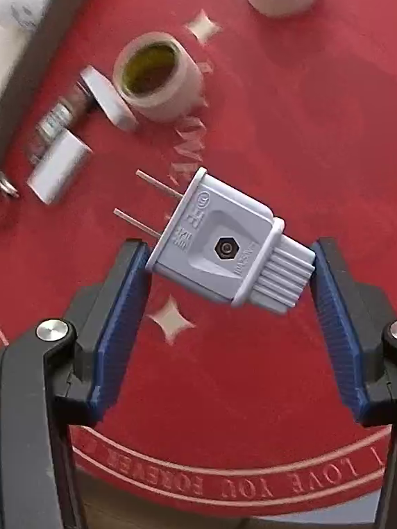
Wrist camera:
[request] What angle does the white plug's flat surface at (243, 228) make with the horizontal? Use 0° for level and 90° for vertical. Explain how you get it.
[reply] Normal (right, down, forward): x=-0.01, y=0.14, z=-0.99
Up: x=-0.36, y=-0.05, z=-0.93
Result: 23 deg
